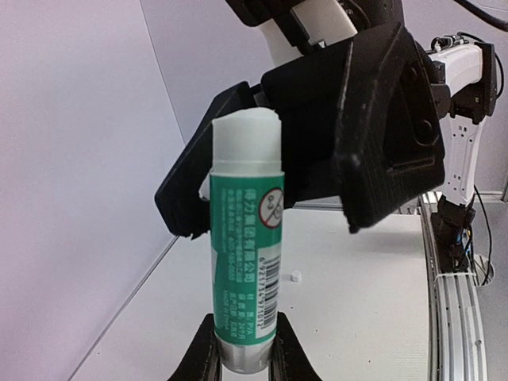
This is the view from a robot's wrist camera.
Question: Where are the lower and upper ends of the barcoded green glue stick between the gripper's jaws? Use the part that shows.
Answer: (244, 373) and (248, 108)

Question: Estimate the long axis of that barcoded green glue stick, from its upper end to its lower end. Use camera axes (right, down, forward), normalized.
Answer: (-0.02, 0.98, 0.21)

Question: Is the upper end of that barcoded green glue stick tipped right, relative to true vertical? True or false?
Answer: true

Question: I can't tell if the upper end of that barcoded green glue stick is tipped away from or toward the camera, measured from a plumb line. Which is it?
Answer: away from the camera

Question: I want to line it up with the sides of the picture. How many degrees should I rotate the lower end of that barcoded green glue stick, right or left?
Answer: turn it 1° right

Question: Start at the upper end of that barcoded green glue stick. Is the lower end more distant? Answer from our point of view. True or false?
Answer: true

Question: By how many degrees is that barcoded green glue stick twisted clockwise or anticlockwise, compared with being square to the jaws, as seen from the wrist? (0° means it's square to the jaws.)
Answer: 1° clockwise

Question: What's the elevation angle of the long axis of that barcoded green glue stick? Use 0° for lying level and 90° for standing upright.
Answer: 66°

